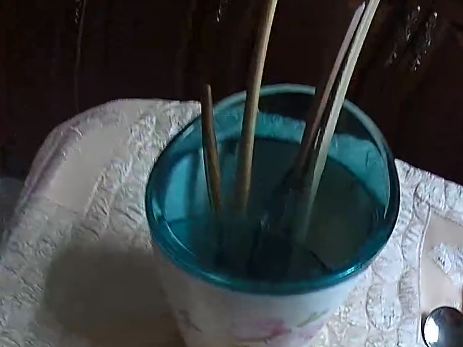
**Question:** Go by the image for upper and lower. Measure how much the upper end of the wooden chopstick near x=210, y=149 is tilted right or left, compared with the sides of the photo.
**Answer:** Left by 5°

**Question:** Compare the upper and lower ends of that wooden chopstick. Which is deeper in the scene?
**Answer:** The lower end

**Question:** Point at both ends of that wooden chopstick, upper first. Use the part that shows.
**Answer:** x=206, y=84 and x=218, y=215

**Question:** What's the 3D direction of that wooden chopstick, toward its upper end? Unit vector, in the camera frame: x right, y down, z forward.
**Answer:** [-0.13, -0.93, -0.36]

